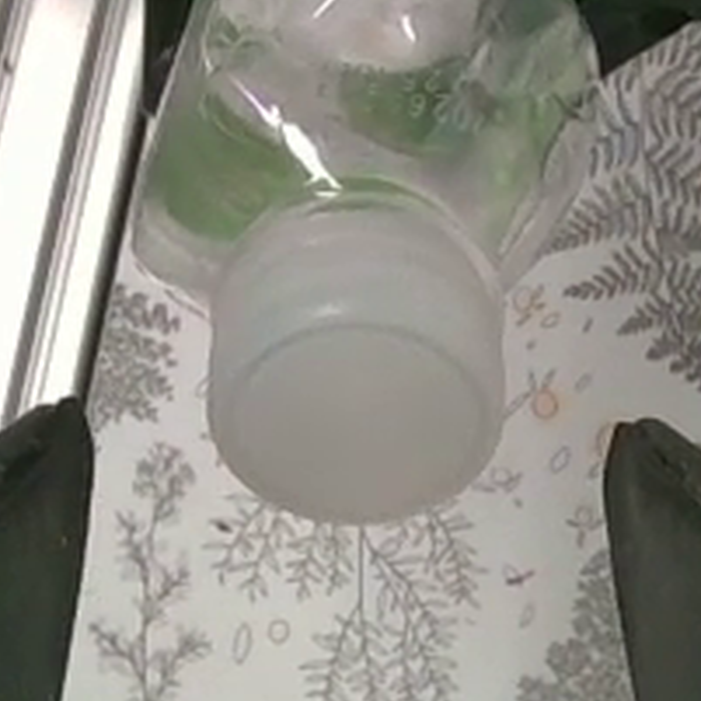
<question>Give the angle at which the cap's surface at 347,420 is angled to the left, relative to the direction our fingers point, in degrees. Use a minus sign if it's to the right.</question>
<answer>-3</answer>
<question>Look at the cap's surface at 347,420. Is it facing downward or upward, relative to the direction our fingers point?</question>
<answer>up</answer>
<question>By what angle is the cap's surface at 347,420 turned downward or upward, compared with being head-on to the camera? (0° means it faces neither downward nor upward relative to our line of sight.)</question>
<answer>41° down</answer>
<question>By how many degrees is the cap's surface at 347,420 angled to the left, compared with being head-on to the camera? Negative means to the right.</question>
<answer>-3</answer>
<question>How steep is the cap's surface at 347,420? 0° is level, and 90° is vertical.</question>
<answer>47°</answer>
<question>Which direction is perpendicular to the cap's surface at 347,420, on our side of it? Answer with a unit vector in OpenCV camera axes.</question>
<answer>x=0.04, y=0.62, z=-0.79</answer>
